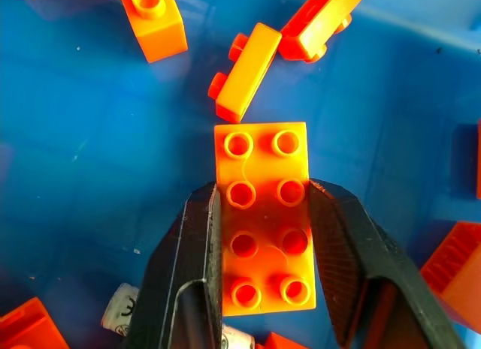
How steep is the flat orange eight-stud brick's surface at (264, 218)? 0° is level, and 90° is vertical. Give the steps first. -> Normal (right, down, forward): x=0.04, y=-0.06, z=-1.00
Up: x=0.09, y=-0.08, z=-0.99
Result: 3°
